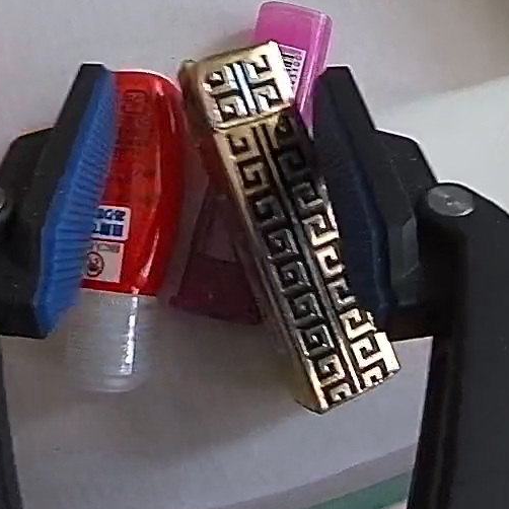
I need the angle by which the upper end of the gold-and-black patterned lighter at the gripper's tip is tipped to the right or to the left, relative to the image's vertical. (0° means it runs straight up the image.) Left by 21 deg
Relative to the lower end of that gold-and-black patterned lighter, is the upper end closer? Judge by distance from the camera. Yes
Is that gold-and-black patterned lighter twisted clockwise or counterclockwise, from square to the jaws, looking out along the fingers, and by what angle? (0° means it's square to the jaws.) CCW by 24 deg
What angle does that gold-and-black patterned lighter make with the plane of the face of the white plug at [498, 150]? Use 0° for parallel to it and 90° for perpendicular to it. 15 deg
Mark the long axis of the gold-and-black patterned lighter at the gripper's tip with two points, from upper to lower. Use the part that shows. [220, 50] and [353, 402]
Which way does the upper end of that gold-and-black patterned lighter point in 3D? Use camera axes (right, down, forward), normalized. (-0.34, -0.93, -0.16)
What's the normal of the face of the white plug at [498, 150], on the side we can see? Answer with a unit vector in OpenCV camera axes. (-0.06, -0.08, -1.00)
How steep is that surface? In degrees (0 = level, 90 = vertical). 2 deg
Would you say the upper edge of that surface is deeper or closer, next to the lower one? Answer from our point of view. Deeper
